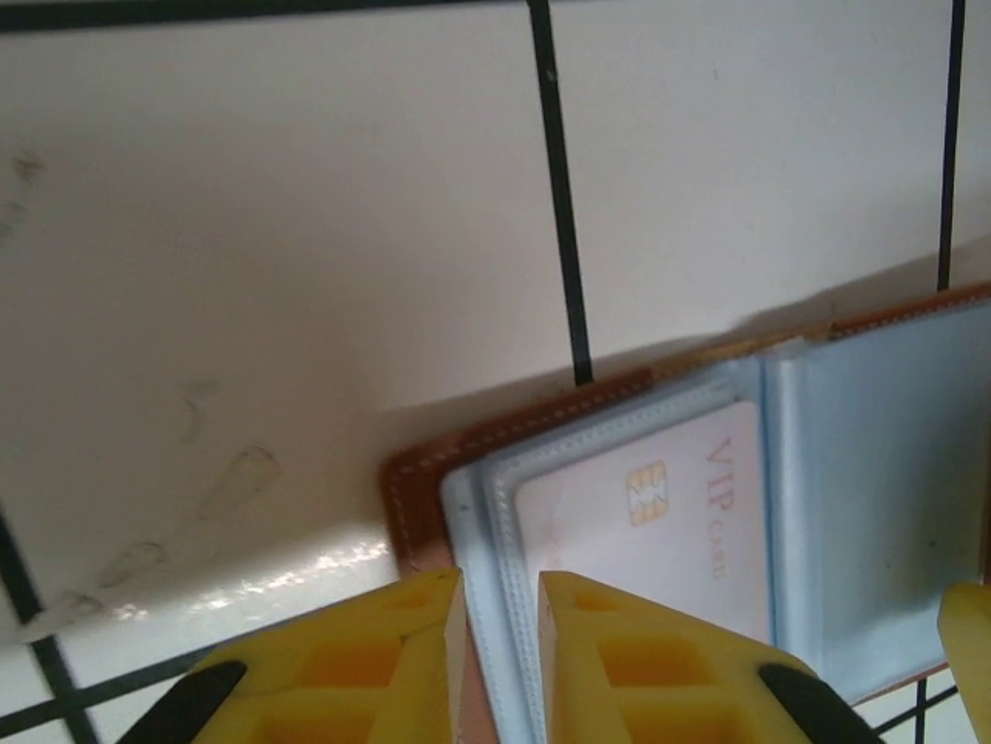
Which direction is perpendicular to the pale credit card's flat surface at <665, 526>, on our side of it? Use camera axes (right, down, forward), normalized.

x=0.36, y=0.20, z=-0.91

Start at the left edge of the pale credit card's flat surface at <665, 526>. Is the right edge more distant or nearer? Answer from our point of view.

More distant.

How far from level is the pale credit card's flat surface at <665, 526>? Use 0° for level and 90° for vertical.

1 deg.

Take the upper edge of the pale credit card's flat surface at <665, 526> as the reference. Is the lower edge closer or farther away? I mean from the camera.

Farther away.

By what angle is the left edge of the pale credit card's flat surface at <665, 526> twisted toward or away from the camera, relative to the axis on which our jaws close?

21 deg toward.

